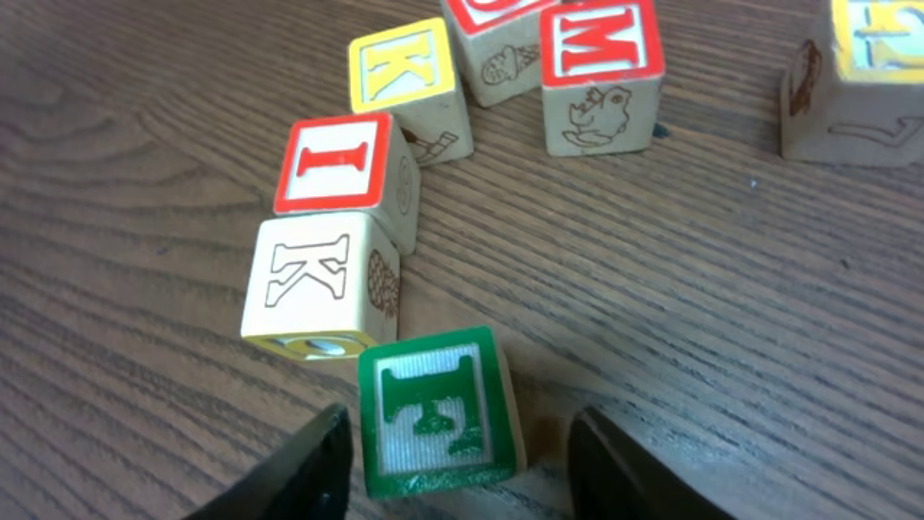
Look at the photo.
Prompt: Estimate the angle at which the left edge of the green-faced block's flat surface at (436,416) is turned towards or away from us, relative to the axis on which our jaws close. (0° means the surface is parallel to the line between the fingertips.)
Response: Away by 11 deg.

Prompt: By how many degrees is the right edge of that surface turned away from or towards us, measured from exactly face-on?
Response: Towards by 14 deg.

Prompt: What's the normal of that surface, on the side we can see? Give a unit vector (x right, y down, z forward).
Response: x=-0.19, y=-0.39, z=-0.90

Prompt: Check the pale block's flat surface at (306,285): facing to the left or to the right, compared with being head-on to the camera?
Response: Left.

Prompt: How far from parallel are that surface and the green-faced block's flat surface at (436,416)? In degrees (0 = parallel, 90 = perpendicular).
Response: 1 deg.

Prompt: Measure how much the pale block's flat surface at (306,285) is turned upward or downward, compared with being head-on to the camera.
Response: Up by 24 deg.

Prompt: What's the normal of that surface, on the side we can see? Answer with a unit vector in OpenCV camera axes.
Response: x=-0.17, y=-0.41, z=-0.90

